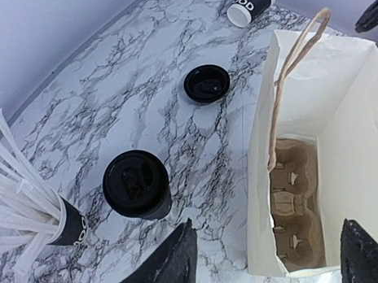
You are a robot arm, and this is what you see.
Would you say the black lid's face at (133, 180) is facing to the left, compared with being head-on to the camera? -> Yes.
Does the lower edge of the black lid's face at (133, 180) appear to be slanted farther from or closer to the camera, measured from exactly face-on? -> Closer.
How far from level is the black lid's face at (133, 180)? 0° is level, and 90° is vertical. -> 2°.
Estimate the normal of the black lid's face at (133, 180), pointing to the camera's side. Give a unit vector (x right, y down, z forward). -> [-0.09, -0.47, -0.88]
